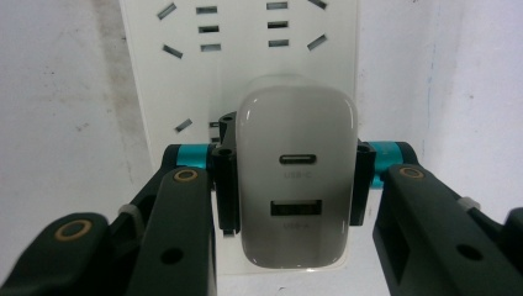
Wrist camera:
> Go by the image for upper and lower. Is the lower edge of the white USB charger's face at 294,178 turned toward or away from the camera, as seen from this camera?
away
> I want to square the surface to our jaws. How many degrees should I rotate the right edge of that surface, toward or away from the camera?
turn it away from the camera by 1°
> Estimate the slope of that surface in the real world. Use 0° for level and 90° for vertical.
2°
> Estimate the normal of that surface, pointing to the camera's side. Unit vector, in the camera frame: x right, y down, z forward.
x=-0.01, y=0.30, z=-0.96
